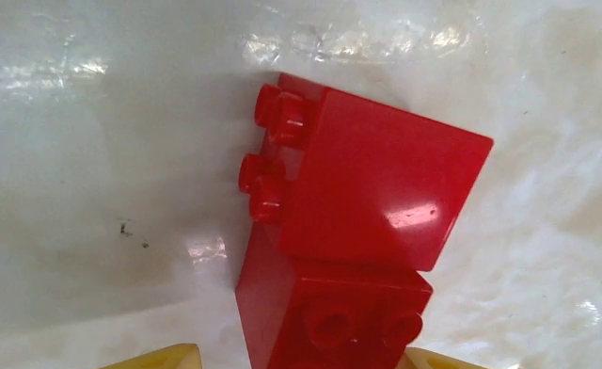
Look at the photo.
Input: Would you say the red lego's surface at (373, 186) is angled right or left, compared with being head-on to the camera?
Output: Right
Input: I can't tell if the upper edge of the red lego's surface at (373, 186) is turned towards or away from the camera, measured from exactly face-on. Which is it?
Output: Towards
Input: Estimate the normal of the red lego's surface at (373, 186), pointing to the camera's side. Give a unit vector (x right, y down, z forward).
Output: x=0.27, y=0.32, z=-0.91
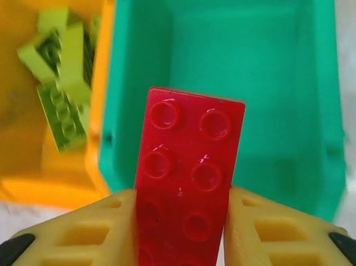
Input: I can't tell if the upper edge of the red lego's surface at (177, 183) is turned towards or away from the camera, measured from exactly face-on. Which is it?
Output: Towards
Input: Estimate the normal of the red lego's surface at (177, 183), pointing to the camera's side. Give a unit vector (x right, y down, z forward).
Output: x=-0.14, y=0.15, z=-0.98
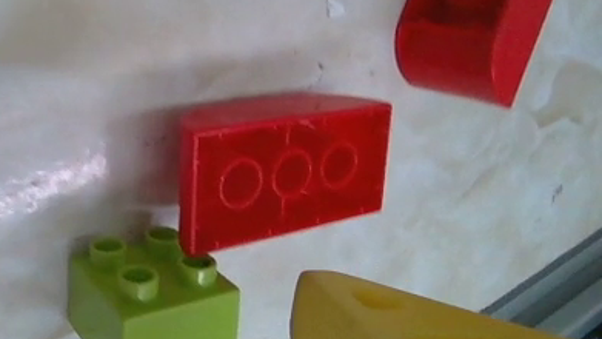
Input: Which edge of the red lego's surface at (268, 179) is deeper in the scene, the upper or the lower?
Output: Lower
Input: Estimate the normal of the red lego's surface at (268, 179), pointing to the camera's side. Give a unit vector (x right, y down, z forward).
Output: x=0.66, y=0.31, z=-0.69
